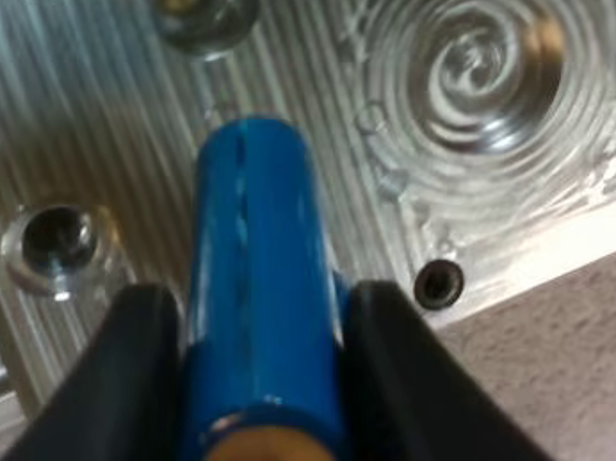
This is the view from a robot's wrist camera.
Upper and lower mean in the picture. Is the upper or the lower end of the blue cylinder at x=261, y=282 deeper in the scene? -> Upper.
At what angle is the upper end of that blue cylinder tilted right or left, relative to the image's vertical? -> Left by 3 degrees.
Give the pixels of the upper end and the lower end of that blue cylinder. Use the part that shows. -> x=252, y=119 and x=271, y=458
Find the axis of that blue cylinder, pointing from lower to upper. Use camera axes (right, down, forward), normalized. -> [-0.06, -0.48, 0.88]
